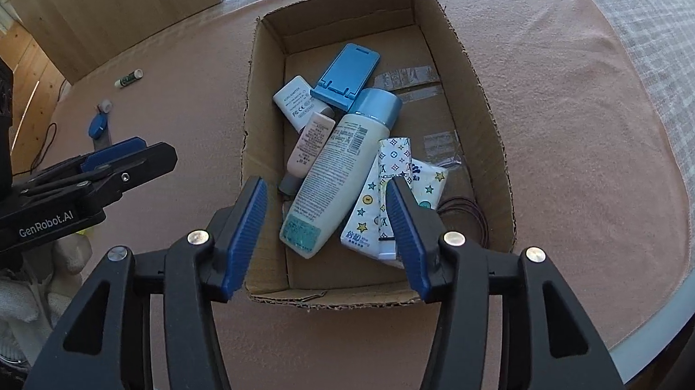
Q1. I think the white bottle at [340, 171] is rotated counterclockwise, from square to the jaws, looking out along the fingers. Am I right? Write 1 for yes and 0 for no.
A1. 0

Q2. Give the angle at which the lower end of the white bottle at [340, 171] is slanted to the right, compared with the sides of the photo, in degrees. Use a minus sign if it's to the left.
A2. -28

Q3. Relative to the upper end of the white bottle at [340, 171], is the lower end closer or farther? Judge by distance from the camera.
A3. Closer

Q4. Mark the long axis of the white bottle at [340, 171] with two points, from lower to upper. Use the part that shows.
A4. [295, 252] and [382, 88]

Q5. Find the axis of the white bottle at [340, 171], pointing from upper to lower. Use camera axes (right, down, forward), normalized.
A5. [-0.46, 0.88, -0.10]

